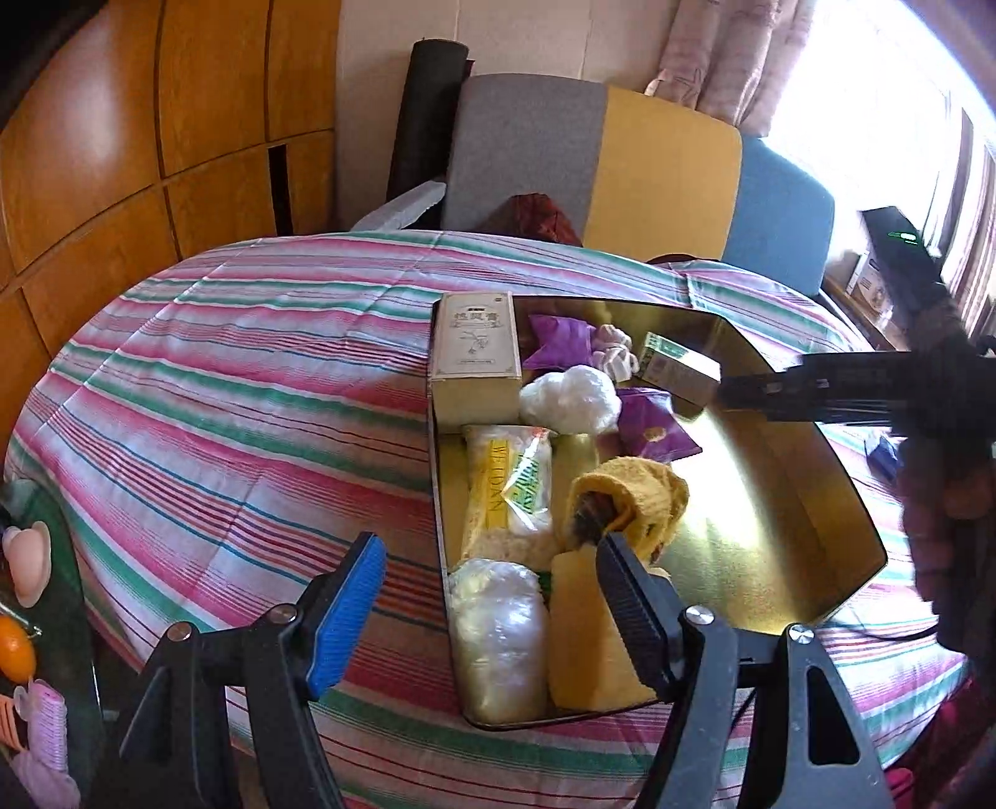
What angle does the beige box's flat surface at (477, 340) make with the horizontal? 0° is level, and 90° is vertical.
6°
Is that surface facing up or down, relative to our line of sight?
up
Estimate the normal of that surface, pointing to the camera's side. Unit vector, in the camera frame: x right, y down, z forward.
(0.02, -0.67, -0.74)
